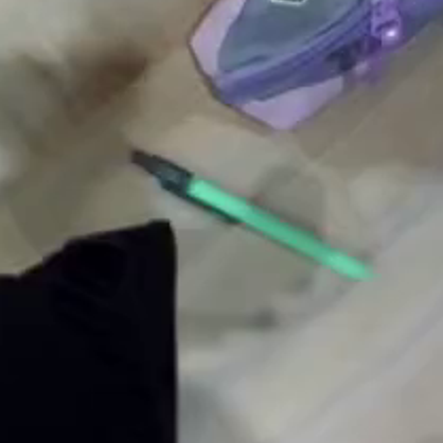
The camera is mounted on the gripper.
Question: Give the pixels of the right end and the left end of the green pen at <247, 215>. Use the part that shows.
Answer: <369, 277> and <130, 155>

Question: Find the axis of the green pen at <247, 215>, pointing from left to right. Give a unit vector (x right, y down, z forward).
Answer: (0.84, 0.42, 0.35)

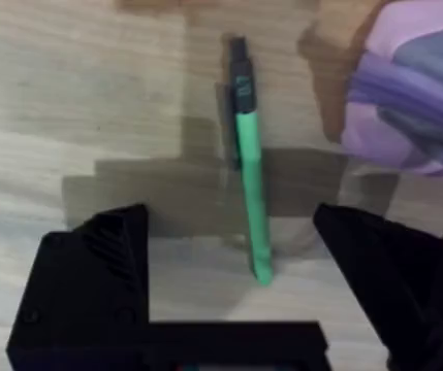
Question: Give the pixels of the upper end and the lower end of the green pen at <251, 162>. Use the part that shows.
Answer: <236, 37> and <265, 284>

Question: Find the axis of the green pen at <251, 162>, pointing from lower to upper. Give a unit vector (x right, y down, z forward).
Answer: (-0.14, -0.84, -0.52)

